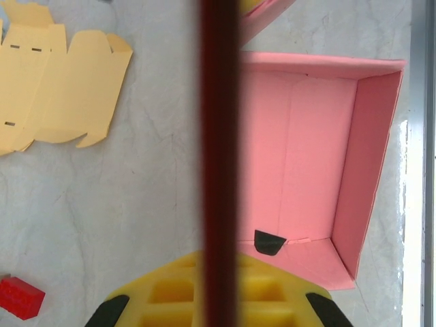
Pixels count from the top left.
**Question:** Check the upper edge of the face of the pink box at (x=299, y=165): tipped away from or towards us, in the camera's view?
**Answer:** Towards us

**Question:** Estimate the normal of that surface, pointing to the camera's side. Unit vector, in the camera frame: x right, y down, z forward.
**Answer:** [0.07, 0.34, -0.94]

